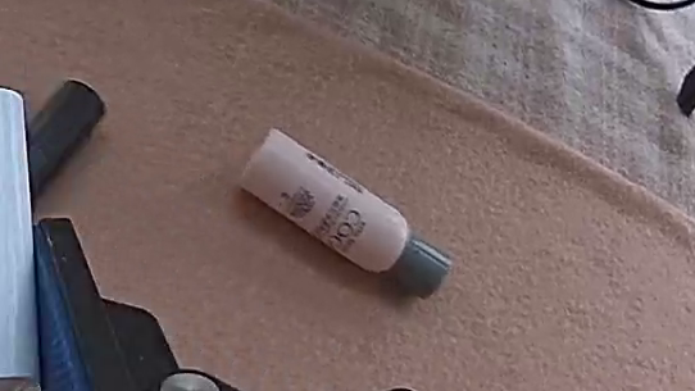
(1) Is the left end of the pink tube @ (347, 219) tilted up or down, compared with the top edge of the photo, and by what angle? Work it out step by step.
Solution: Ends: left (252, 153); right (440, 286)
Result: up by 35 degrees
